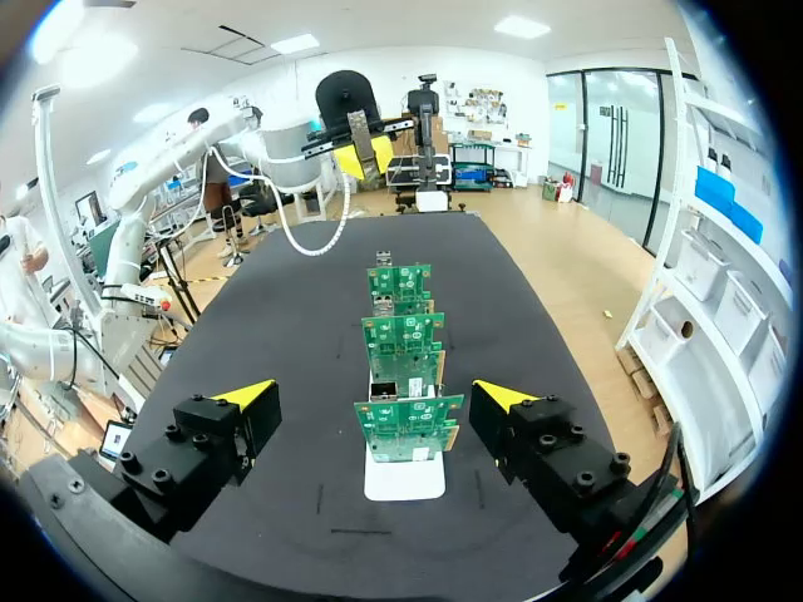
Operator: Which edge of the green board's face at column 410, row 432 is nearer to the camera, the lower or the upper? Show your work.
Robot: Normal (right, down, forward): [0.04, 0.60, -0.80]
Result: the upper edge
